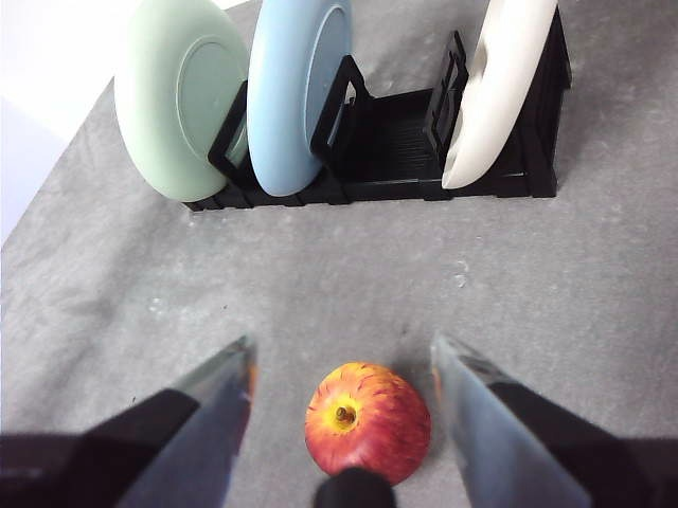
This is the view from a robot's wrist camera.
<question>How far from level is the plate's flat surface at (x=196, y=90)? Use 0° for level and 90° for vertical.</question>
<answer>72 degrees.</answer>
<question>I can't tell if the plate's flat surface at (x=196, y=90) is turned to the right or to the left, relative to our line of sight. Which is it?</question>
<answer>To the right.</answer>
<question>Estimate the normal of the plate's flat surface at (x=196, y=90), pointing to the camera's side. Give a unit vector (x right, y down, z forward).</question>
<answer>(0.93, 0.19, -0.31)</answer>
